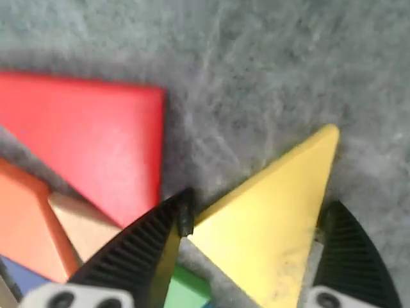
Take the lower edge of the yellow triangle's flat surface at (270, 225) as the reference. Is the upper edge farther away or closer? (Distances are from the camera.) Closer
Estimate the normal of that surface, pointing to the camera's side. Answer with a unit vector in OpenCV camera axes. (-0.05, 0.43, -0.90)
